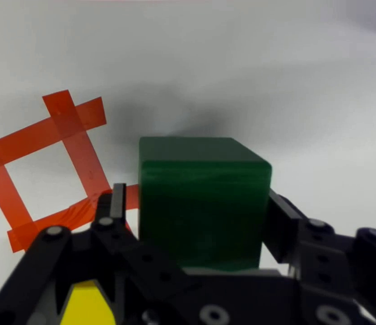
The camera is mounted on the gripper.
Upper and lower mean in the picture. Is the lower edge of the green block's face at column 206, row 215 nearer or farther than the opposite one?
farther
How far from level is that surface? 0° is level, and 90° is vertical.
1 deg
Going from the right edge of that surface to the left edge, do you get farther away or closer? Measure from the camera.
closer
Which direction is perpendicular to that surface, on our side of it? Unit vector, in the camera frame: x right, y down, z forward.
[0.18, 0.27, -0.95]
